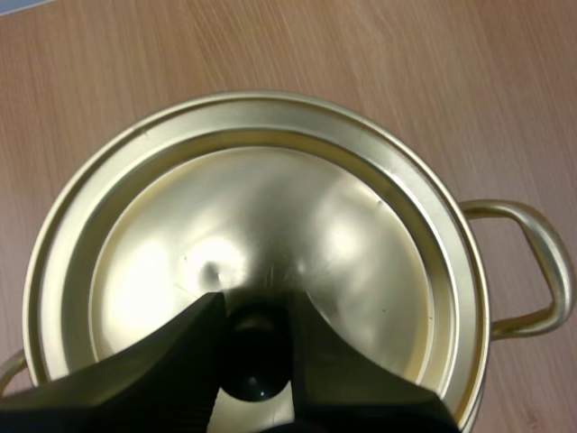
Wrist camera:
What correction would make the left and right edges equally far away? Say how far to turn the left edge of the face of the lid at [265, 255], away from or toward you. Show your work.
Normal (right, down, forward): x=-0.02, y=-0.01, z=-1.00
Result: Turn it 5 degrees toward me.
